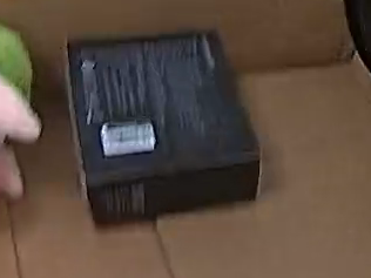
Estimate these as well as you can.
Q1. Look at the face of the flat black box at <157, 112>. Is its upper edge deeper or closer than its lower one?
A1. deeper

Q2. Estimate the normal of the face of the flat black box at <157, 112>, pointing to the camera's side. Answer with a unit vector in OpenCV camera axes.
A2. x=0.03, y=-0.63, z=-0.78

